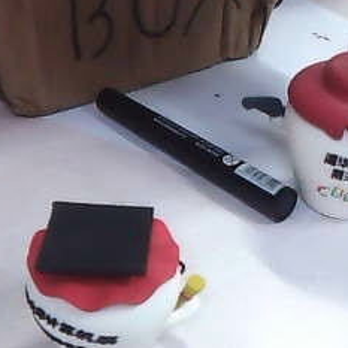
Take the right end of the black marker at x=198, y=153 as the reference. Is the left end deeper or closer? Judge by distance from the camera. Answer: deeper
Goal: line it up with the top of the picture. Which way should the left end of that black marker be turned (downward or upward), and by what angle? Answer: turn it downward by 30 deg
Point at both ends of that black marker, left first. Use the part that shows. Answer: x=98, y=95 and x=292, y=209
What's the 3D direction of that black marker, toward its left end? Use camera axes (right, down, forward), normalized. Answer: (-0.66, -0.41, 0.63)
